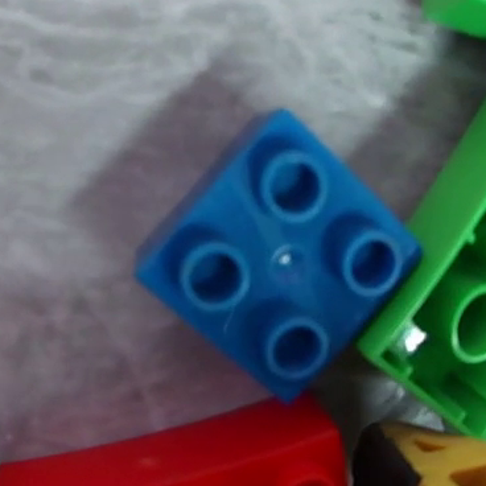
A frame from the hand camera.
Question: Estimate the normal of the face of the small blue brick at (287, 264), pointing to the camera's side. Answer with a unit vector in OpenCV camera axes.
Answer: (0.14, 0.17, -0.97)

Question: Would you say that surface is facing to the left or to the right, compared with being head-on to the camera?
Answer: to the right

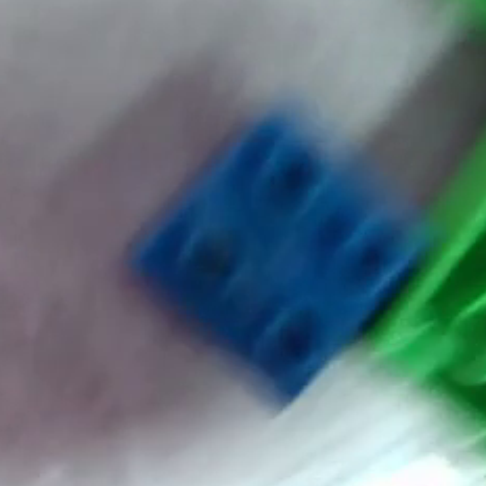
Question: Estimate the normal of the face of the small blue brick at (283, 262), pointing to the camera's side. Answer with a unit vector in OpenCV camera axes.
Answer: (0.14, 0.12, -0.98)

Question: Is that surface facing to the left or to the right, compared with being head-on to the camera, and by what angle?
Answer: 11° to the right

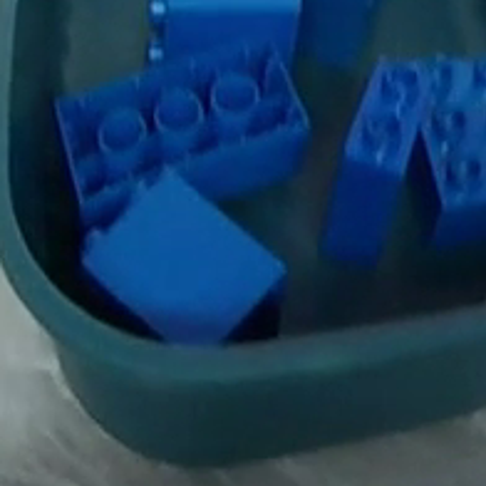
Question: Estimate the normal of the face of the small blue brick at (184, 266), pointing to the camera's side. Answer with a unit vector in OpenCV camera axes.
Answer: (0.05, -0.57, -0.82)

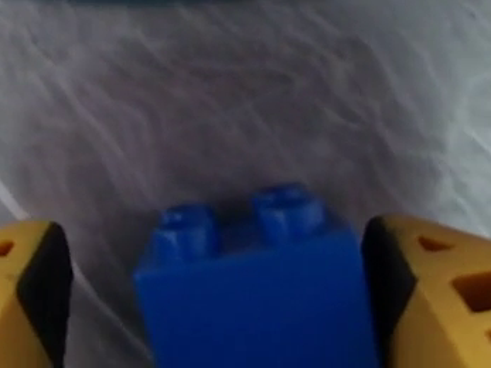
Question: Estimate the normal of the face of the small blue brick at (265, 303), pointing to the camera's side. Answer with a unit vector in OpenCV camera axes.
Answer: (0.08, 0.10, -0.99)

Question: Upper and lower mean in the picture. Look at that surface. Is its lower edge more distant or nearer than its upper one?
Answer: more distant

